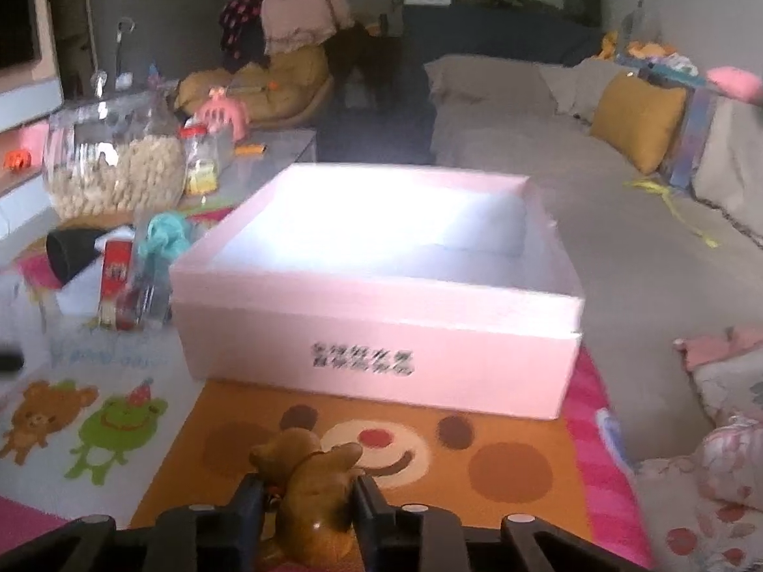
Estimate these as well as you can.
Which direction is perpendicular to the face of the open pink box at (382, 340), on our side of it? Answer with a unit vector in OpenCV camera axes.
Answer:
x=-0.15, y=0.42, z=-0.89
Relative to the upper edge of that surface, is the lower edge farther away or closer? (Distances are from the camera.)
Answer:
Farther away
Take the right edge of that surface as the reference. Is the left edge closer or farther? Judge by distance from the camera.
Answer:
Farther
